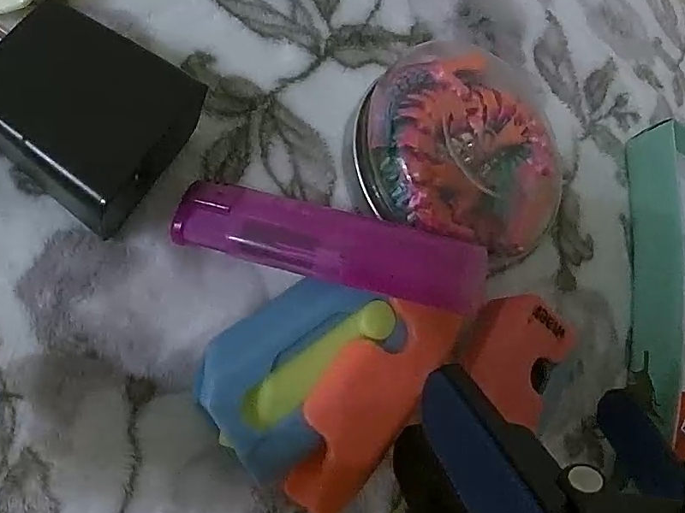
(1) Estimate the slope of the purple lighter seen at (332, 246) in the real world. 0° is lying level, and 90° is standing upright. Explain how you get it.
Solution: Ends: right (488, 290); left (175, 203)
Axis, left to right (right, down, forward): [0.96, 0.27, 0.03]
Up: [0.42, -0.16, -0.89]
Result: 20 degrees.
